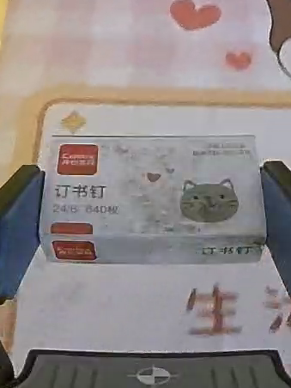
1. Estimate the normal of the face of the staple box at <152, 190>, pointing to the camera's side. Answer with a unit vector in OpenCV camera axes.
(-0.02, -0.55, -0.84)
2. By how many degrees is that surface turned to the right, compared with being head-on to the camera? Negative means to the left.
-1
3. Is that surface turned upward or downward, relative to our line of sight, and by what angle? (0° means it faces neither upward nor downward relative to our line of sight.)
up by 33°
